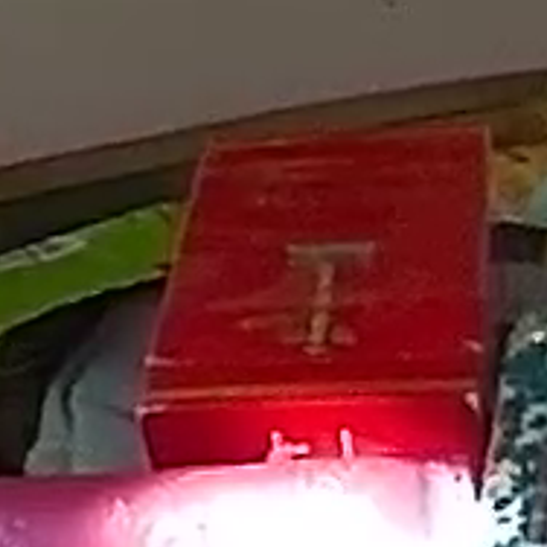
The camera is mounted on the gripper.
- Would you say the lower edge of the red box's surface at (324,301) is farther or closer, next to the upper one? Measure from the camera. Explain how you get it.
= Normal (right, down, forward): x=-0.14, y=-0.87, z=-0.48
Result: Closer.
